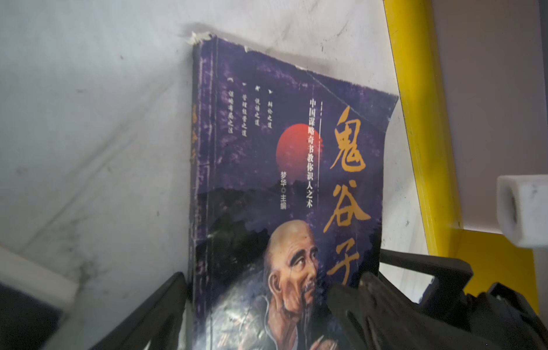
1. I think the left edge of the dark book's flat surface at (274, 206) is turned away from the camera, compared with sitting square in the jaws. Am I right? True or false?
False
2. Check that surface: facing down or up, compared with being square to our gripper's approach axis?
Up
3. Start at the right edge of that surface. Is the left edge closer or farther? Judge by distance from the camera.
Closer
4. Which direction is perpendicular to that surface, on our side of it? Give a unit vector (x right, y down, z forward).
x=0.53, y=-0.01, z=-0.85
